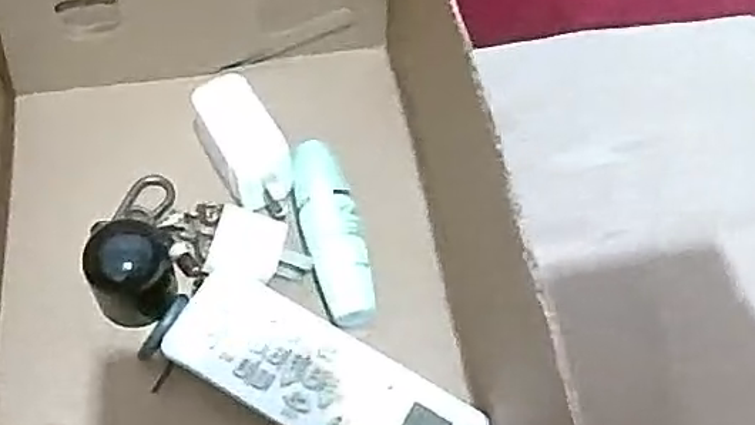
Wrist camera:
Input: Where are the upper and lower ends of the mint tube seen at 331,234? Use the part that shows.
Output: 304,140 and 357,328
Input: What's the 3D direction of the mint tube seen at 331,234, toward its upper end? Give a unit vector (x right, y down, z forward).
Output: (-0.27, -0.86, 0.44)
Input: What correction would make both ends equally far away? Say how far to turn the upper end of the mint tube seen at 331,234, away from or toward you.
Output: turn it toward me by 26°
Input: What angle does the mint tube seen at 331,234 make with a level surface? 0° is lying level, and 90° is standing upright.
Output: 4°
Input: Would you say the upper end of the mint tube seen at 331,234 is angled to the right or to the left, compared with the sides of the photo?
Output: to the left
